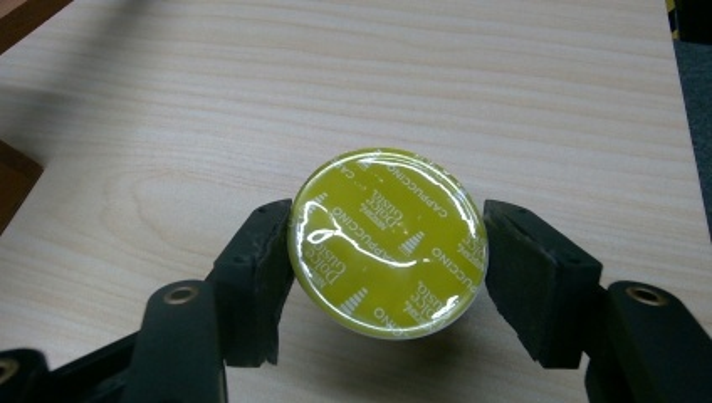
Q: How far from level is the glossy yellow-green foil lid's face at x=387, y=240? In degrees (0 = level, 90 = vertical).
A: 13 deg
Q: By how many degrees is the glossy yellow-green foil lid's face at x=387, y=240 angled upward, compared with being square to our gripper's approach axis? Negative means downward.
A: 31
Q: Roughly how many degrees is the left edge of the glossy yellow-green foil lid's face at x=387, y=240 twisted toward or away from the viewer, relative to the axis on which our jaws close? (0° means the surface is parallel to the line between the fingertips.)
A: 2 deg away
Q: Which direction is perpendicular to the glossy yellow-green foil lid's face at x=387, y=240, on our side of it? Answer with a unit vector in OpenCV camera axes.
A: [-0.03, -0.22, -0.98]
